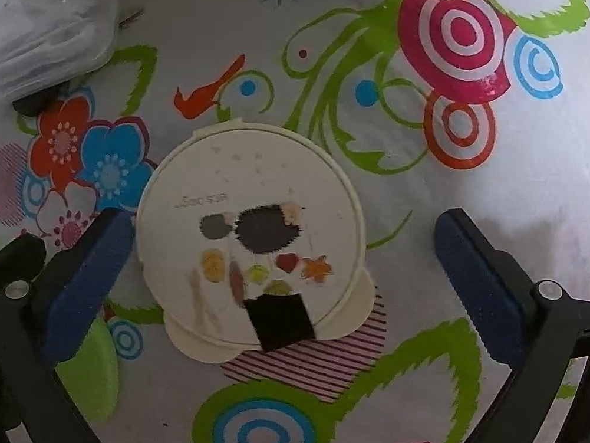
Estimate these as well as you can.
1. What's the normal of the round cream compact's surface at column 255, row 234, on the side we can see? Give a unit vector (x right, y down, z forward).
(-0.03, 0.01, -1.00)
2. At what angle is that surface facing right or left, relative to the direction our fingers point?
left by 4°
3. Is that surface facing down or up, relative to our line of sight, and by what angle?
down by 2°
